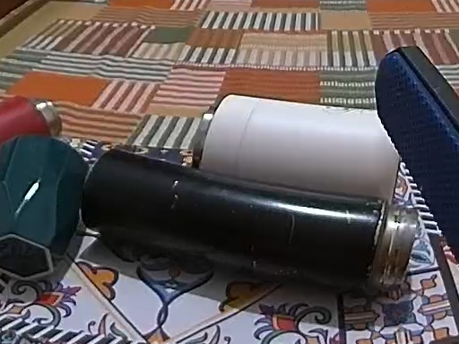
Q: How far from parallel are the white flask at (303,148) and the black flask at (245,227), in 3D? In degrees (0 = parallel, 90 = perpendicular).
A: 2 degrees.
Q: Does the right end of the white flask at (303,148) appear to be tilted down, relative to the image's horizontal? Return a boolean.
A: True
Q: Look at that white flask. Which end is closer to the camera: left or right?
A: Right.
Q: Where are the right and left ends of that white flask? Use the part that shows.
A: (401,162) and (205,129)
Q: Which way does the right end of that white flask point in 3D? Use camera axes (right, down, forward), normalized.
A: x=0.92, y=0.24, z=-0.31
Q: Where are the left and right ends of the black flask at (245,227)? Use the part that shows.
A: (84,180) and (409,257)
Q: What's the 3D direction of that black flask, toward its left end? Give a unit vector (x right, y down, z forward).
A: x=-0.91, y=-0.22, z=0.34
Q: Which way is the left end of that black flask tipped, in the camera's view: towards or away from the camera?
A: Away.
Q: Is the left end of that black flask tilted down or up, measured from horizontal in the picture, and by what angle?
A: Up by 13 degrees.
